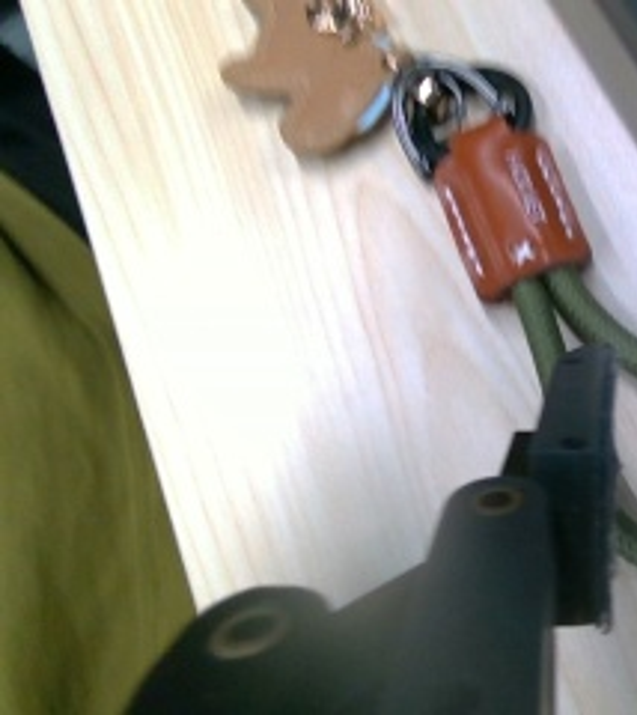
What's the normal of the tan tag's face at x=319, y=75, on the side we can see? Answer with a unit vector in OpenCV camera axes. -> x=-0.55, y=-0.18, z=-0.81
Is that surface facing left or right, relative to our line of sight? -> left
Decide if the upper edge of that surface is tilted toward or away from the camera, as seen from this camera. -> away from the camera
